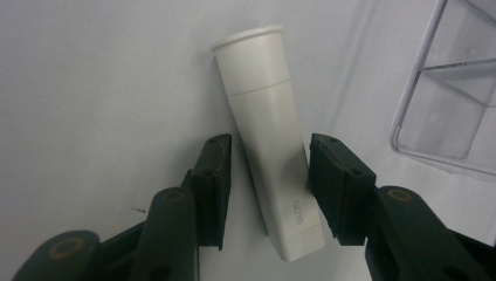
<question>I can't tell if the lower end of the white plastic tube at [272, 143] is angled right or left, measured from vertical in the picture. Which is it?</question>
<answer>Right</answer>
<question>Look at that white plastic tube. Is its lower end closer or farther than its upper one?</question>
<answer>Farther</answer>
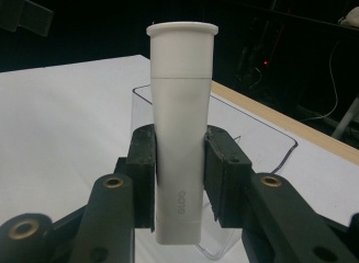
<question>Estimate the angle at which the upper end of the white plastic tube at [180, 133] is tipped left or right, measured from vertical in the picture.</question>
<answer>Right by 1 degree</answer>
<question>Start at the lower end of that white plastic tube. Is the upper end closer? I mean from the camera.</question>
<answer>Yes</answer>
